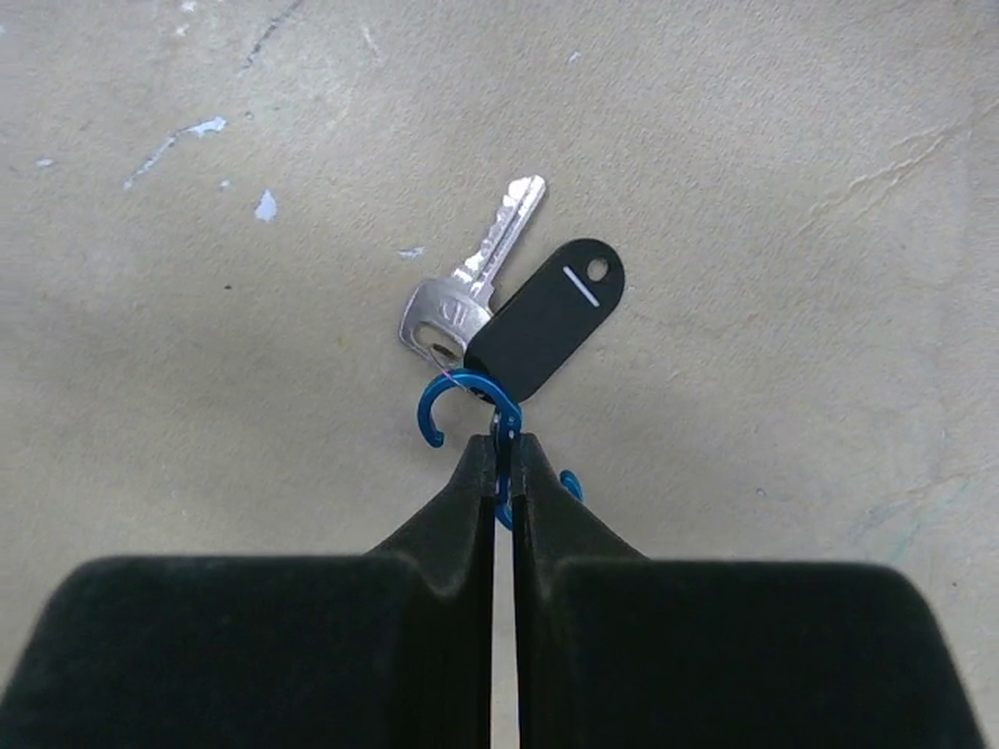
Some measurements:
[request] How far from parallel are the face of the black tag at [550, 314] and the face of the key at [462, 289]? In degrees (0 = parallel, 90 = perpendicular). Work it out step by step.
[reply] Normal (right, down, forward): (0.08, 0.28, -0.96)
Other normal: (-0.04, 0.28, -0.96)
Result: 7 degrees.
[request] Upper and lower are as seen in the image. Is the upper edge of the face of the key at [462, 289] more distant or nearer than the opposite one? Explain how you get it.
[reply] Normal (right, down, forward): (-0.04, 0.28, -0.96)
Result: Nearer.
